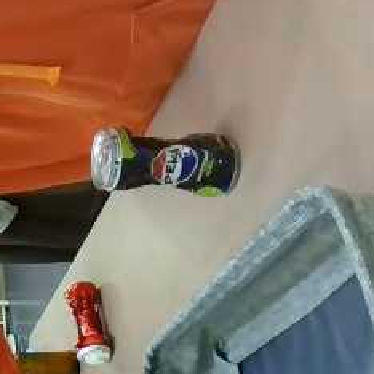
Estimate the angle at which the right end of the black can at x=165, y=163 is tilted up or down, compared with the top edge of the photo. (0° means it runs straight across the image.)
Down by 4°
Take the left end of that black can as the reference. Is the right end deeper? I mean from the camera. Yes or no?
Yes
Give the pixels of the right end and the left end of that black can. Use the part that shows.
x=239, y=170 and x=90, y=158
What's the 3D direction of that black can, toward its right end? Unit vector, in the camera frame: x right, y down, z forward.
x=0.87, y=0.05, z=0.49
